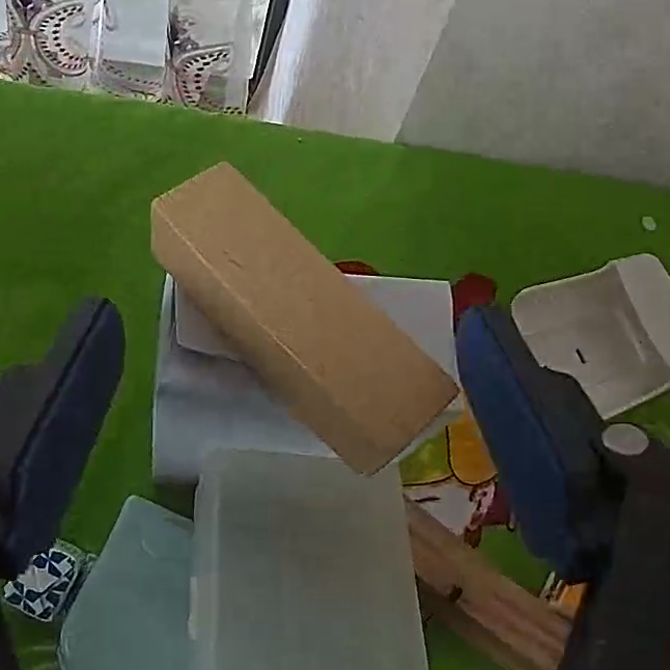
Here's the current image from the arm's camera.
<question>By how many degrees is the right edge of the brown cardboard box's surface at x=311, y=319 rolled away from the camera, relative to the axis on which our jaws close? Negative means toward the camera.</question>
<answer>9</answer>
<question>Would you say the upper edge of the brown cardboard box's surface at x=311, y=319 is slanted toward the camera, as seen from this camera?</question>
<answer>No.</answer>
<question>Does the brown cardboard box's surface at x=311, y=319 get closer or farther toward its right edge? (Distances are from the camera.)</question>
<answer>Farther.</answer>
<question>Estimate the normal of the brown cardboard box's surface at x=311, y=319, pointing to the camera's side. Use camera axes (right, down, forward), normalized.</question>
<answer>(0.23, -0.43, -0.87)</answer>
